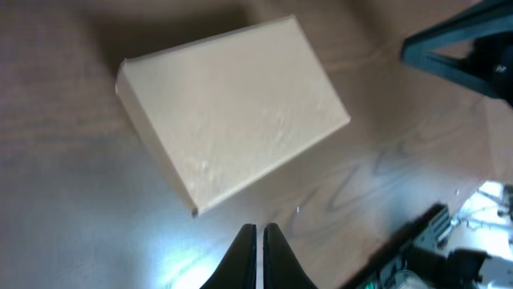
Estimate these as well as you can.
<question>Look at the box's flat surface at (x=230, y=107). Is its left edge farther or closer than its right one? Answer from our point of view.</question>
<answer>Closer</answer>
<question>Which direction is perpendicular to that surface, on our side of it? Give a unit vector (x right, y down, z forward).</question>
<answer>[0.49, -0.03, -0.87]</answer>
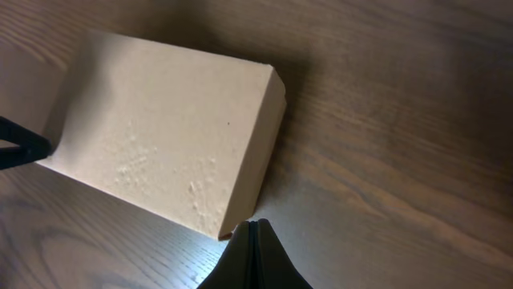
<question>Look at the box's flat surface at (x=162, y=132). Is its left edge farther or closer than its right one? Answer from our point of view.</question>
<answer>Farther</answer>
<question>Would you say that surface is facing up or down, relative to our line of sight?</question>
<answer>Up</answer>
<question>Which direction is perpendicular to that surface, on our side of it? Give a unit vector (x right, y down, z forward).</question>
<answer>[-0.20, -0.19, -0.96]</answer>
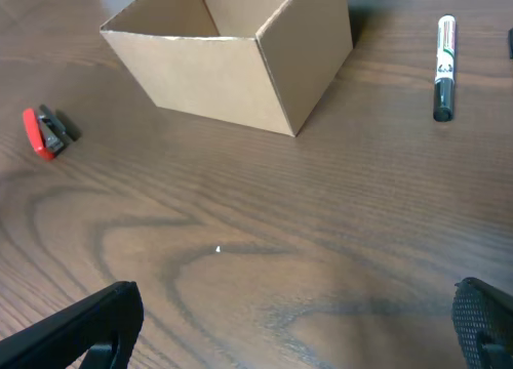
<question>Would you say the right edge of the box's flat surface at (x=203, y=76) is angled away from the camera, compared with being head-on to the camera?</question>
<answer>No</answer>
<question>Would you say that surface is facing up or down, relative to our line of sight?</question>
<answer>Down</answer>
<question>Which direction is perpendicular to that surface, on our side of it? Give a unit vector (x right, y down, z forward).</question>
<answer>[-0.49, 0.81, -0.33]</answer>
